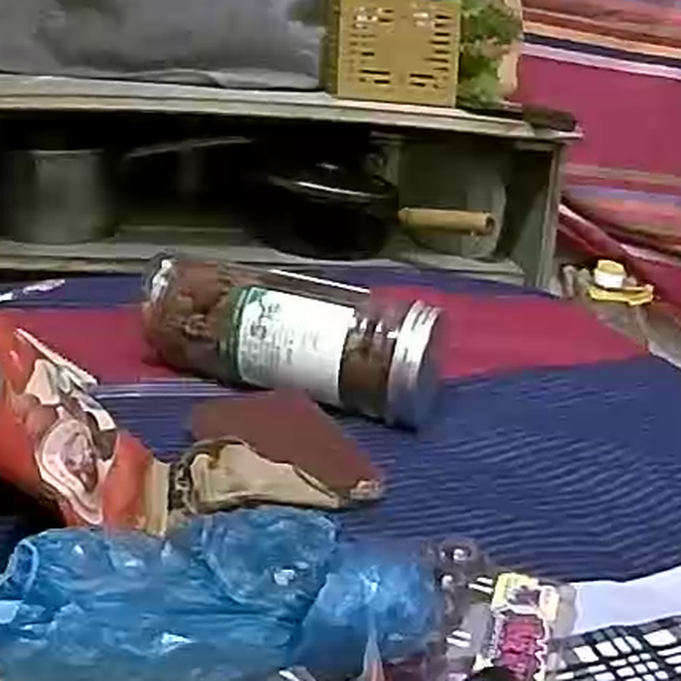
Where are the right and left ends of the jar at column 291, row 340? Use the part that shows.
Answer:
column 443, row 376 and column 139, row 307
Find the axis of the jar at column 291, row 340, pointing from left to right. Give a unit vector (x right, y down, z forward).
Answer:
(0.93, 0.20, -0.30)
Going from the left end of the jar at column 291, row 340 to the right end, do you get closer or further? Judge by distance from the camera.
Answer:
closer
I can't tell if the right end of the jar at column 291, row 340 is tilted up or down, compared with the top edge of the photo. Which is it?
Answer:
down
